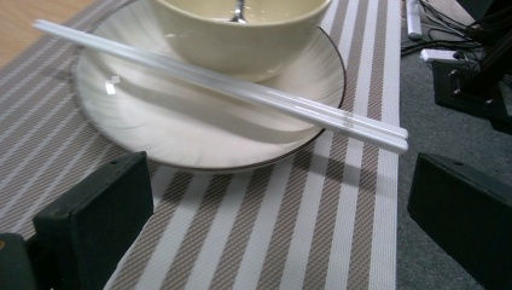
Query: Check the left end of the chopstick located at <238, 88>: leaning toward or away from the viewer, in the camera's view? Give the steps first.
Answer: Ends: left <34, 22>; right <409, 144>
Axis, right to left (right, down, forward): x=-0.93, y=-0.33, z=0.13
Result: Away
